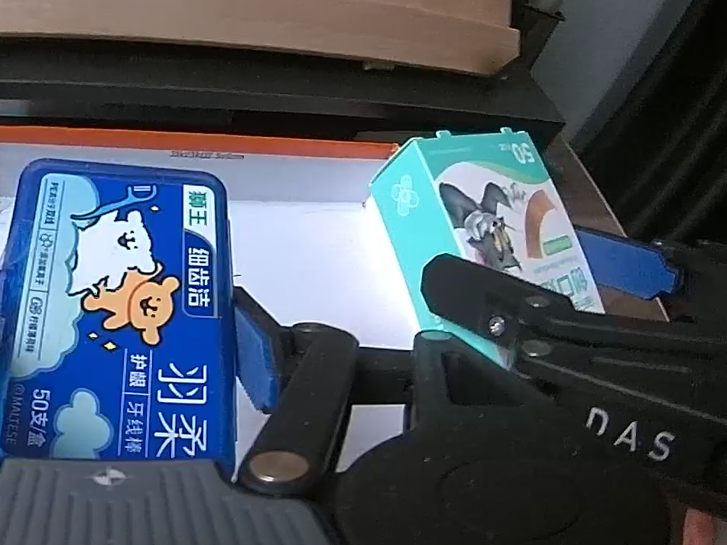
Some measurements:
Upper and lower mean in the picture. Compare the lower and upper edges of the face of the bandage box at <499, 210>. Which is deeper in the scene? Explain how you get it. Normal (right, down, forward): (0.51, -0.37, -0.78)
Result: upper
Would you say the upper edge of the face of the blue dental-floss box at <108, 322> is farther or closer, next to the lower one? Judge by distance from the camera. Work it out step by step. Normal (right, down, forward): (0.41, -0.47, -0.78)
Result: farther
